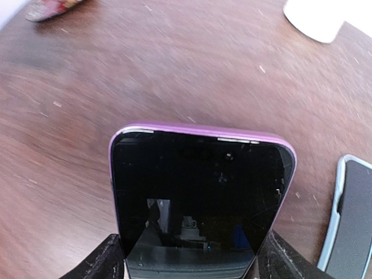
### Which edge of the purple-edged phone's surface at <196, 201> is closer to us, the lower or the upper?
the upper edge

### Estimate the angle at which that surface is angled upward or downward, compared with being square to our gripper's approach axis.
6 deg upward

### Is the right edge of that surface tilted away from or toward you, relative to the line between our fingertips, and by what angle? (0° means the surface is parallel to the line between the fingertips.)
1 deg away from me

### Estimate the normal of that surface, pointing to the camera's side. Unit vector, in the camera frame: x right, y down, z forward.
x=-0.01, y=0.30, z=-0.95

